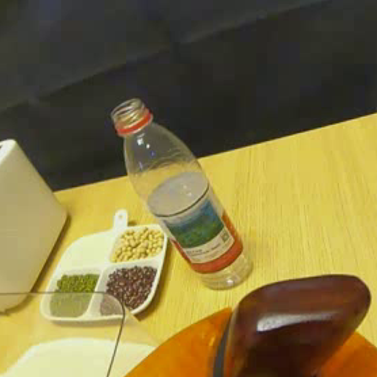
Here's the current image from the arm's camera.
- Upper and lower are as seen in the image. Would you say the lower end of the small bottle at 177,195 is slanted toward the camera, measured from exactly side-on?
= No
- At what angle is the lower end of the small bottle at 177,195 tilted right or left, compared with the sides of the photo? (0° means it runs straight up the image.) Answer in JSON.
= {"direction": "right", "degrees": 32}
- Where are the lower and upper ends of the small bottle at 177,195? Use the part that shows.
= 236,285 and 123,102
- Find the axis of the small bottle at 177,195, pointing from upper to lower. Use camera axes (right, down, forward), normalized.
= x=0.43, y=0.82, z=0.38
